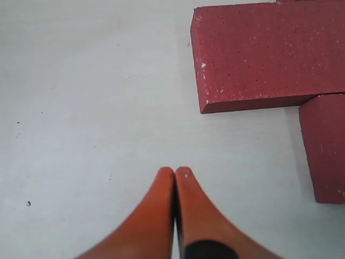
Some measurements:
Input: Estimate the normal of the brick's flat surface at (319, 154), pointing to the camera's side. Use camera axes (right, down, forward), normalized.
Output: (-0.99, 0.07, -0.09)
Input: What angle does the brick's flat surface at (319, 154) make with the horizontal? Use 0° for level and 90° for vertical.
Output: 89°
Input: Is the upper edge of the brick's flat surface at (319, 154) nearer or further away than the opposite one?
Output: Nearer
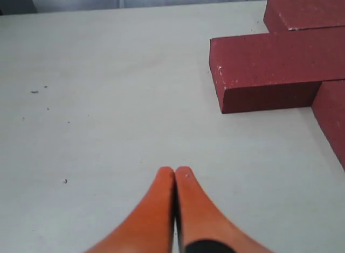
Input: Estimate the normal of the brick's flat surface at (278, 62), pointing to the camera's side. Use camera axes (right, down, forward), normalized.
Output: (-0.05, -0.63, -0.78)
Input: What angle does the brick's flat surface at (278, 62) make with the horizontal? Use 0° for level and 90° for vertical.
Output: 1°
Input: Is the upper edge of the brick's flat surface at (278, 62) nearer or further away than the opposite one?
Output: Further away
